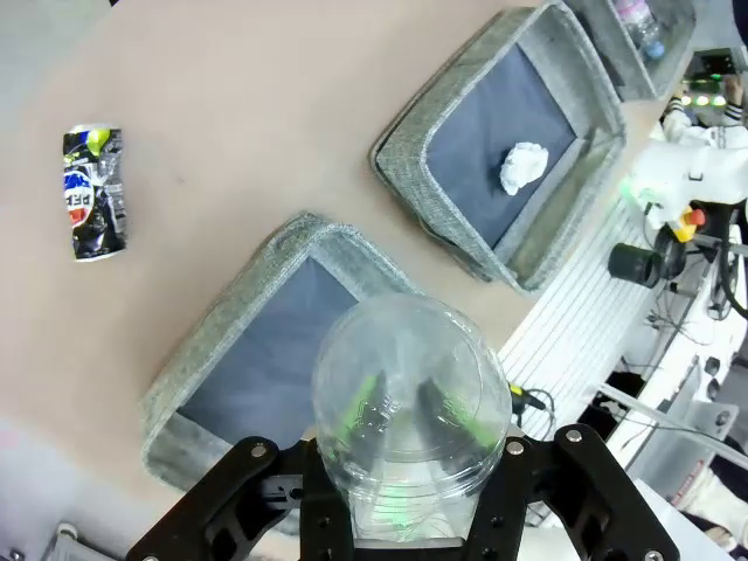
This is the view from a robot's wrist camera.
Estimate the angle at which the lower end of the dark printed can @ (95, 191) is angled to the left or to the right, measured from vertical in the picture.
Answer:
Right by 2 degrees
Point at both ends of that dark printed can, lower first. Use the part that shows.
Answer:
(99, 258) and (95, 123)
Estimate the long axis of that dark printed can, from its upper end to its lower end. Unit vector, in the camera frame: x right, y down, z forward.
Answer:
x=0.09, y=0.99, z=0.09
